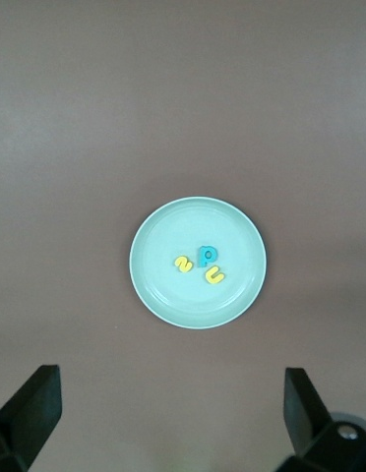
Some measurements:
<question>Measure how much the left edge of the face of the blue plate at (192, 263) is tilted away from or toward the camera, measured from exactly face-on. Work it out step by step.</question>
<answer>Normal (right, down, forward): x=-0.04, y=0.19, z=-0.98
Result: 1° away from the camera</answer>
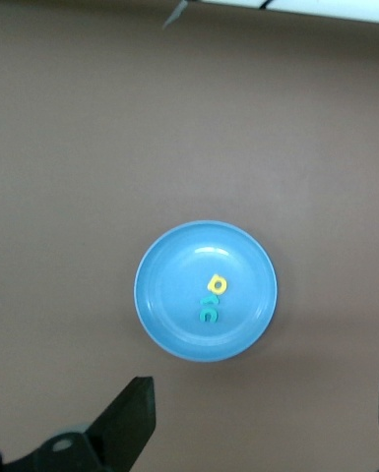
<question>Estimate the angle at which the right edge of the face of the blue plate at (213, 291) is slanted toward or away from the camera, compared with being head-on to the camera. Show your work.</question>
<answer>Normal (right, down, forward): x=-0.15, y=-0.02, z=-0.99
Result: 5° toward the camera</answer>
